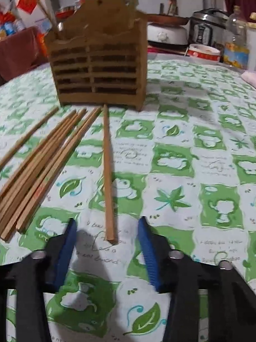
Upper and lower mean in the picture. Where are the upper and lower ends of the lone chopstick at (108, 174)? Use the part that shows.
(105, 104) and (110, 244)

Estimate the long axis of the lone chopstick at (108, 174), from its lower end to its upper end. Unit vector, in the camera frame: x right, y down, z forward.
x=-0.10, y=-0.74, z=0.67

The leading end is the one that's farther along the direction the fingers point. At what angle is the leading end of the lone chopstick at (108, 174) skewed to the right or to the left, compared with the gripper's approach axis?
To the left by 2°.

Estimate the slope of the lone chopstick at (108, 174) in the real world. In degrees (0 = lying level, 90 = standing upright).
1°.

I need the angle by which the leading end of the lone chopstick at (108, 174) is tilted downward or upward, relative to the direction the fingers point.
Upward by 35°.

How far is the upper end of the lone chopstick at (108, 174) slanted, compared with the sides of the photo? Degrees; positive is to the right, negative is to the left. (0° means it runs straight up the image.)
-2

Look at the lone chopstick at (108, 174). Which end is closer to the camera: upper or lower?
The lower end.

